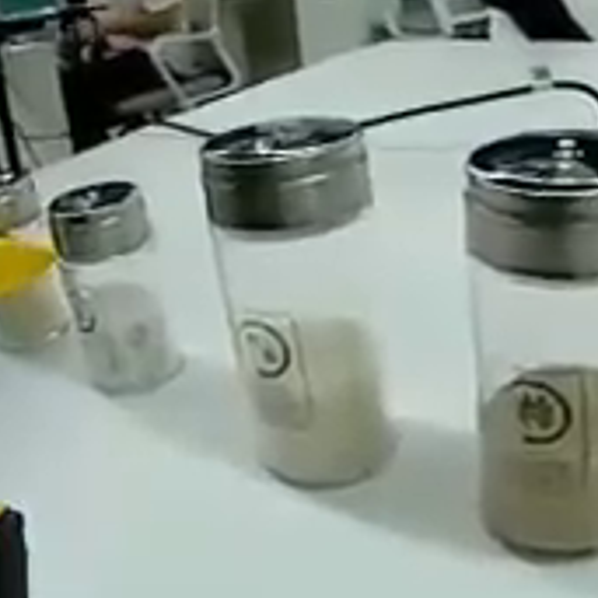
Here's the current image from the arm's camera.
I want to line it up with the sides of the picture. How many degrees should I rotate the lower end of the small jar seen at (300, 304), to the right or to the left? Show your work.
Ends: lower (326, 485); upper (279, 120)
Result: Turn it to the left by 7°

